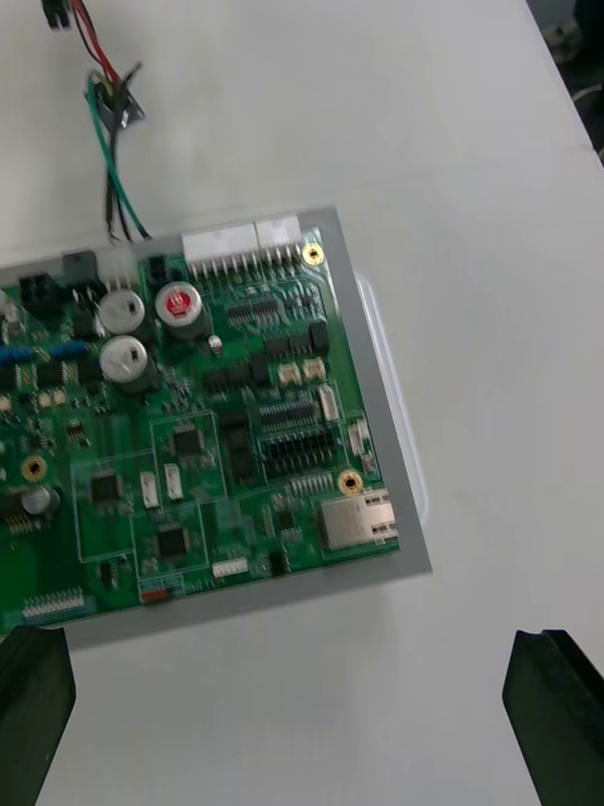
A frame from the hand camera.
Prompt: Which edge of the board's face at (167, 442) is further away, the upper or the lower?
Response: Upper.

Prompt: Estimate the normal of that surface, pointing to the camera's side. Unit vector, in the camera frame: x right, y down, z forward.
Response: (0.00, -0.26, -0.97)

